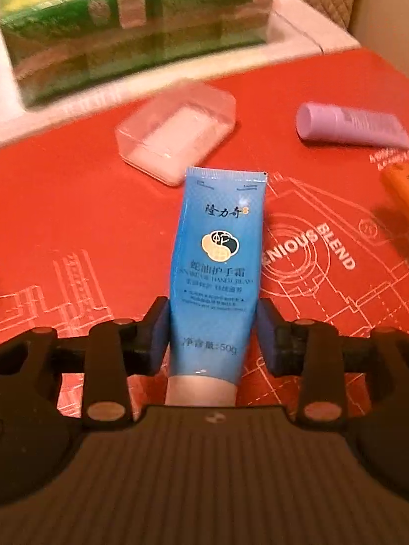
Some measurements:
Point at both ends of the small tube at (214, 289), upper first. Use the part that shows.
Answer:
(224, 168) and (204, 409)
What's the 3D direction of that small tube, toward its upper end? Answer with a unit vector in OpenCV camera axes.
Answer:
x=0.09, y=-0.89, z=0.44
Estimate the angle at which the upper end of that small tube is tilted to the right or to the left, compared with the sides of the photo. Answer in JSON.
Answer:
{"direction": "right", "degrees": 5}
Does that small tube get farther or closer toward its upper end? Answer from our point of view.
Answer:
farther
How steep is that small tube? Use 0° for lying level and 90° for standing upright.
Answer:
2 degrees
